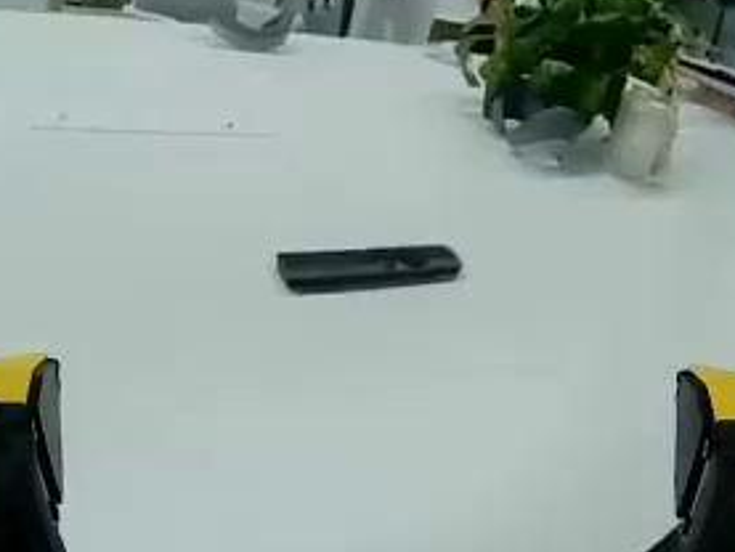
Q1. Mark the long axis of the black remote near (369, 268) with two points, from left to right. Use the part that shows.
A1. (277, 272) and (460, 260)

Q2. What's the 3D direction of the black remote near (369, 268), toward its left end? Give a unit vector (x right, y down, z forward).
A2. [-0.91, 0.07, -0.40]

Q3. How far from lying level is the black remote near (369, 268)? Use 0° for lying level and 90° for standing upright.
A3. 0°

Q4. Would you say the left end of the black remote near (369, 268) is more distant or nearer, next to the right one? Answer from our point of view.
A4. nearer

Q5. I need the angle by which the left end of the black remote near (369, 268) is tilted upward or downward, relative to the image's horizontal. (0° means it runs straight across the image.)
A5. downward by 4°

